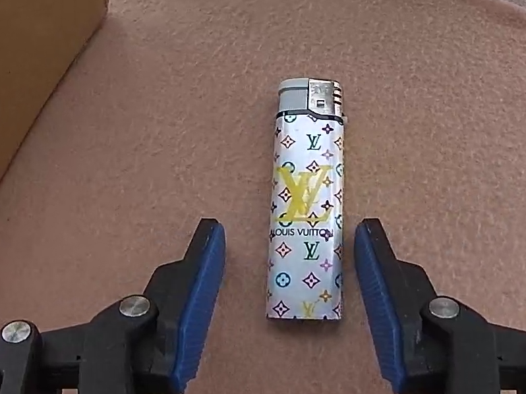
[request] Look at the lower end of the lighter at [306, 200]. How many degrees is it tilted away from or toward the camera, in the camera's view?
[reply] Toward by 15 deg.
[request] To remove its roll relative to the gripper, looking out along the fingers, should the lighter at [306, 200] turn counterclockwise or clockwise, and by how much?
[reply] Turn it counterclockwise by 3 deg.
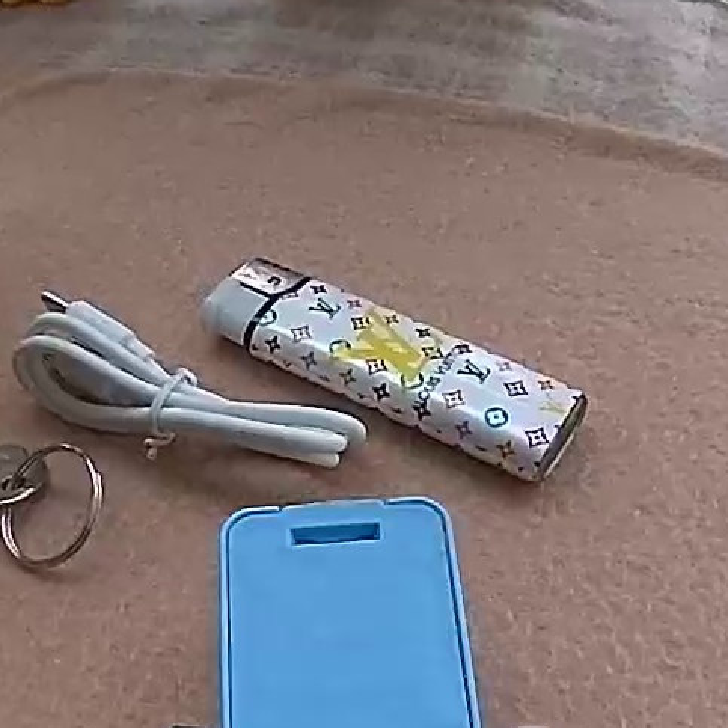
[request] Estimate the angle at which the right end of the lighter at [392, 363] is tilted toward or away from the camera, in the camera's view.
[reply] Toward by 23 deg.
